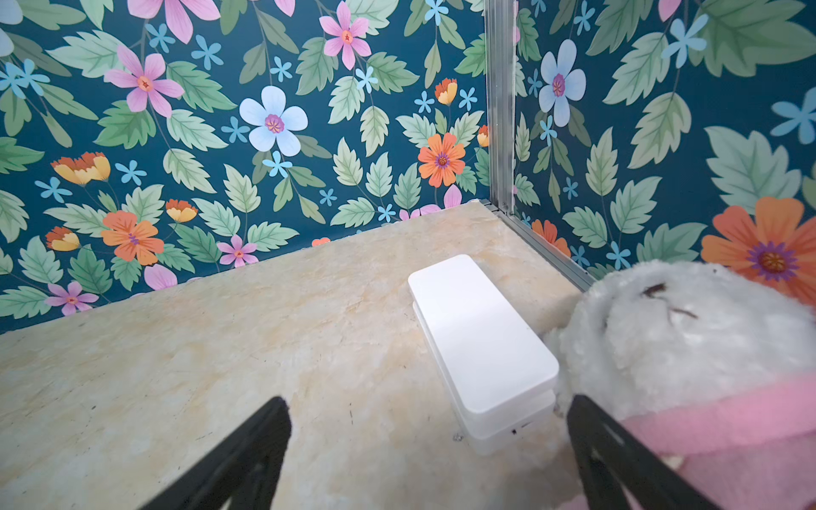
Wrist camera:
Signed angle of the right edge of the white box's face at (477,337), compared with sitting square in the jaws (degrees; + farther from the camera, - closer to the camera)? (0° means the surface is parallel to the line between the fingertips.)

-10

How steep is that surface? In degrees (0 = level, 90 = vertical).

3°

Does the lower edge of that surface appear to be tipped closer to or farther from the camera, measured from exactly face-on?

closer

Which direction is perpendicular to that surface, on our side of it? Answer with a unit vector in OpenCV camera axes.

x=-0.20, y=-0.82, z=-0.54

